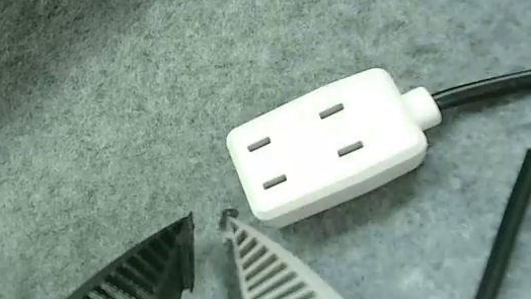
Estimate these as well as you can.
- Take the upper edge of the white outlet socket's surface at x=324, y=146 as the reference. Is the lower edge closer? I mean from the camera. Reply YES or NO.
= YES
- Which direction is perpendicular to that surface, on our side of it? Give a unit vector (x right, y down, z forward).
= x=-0.20, y=-0.34, z=-0.92
